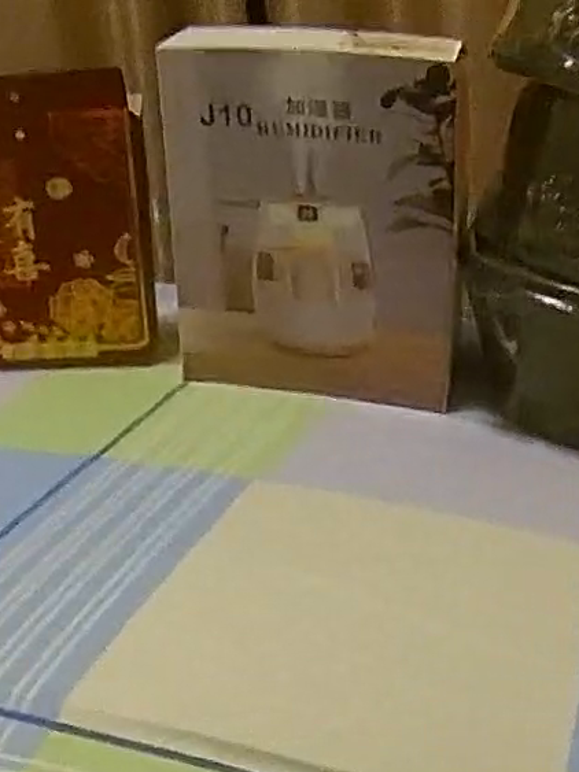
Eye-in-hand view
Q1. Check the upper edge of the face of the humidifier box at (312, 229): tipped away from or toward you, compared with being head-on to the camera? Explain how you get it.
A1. Normal (right, down, forward): (-0.21, 0.33, -0.92)
Result: Toward me.

